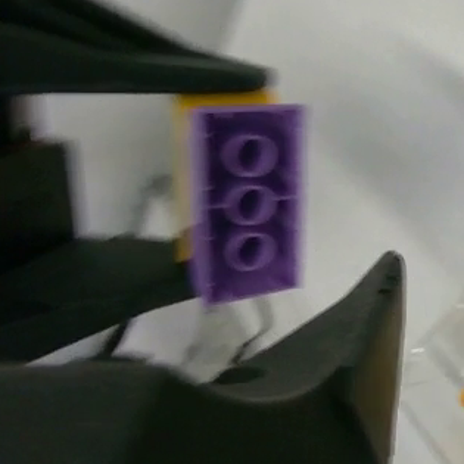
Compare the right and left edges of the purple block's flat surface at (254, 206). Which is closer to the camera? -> left
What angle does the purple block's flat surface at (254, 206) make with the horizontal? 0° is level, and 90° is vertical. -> 78 deg
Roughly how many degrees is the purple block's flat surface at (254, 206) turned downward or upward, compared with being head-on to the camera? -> down by 15 deg
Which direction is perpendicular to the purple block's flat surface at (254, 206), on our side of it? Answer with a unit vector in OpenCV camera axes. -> x=0.26, y=0.28, z=-0.93
